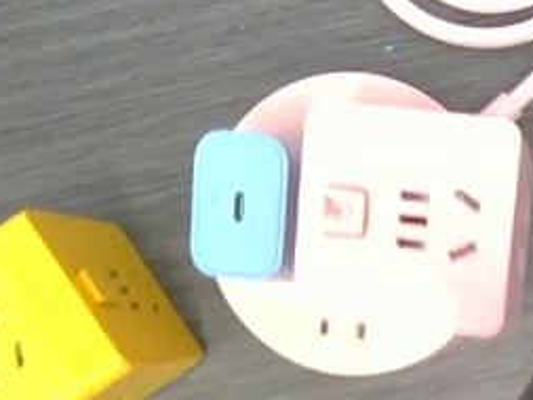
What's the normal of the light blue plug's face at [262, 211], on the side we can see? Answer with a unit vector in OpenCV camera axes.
[-0.33, -0.11, -0.94]
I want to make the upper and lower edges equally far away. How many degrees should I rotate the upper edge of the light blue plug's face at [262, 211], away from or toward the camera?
turn it toward the camera by 6°
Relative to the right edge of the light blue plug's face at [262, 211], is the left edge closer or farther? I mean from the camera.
farther
